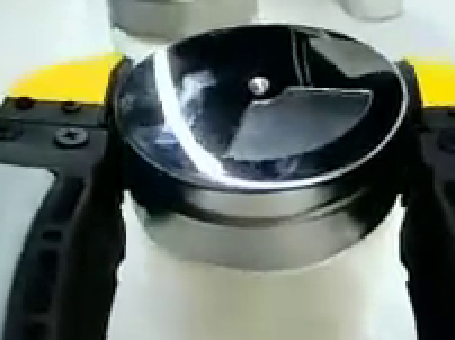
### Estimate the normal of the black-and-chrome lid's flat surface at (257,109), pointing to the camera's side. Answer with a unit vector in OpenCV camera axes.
[-0.08, -0.62, -0.78]

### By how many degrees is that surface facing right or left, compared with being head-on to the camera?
left by 3 deg

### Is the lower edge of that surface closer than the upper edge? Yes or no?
yes

